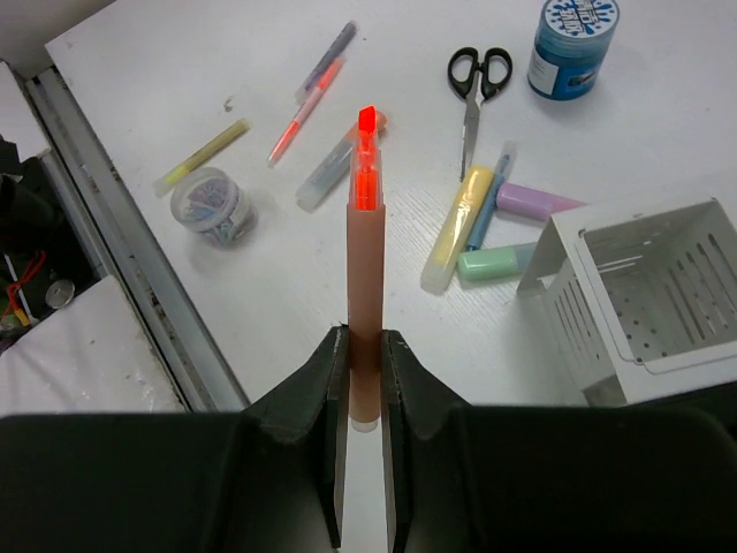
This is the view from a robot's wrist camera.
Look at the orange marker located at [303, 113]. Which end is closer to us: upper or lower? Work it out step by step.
Ends: upper [340, 58]; lower [268, 165]
Axis, lower to upper (right, down, forward): (0.46, -0.85, 0.27)
Result: Lower.
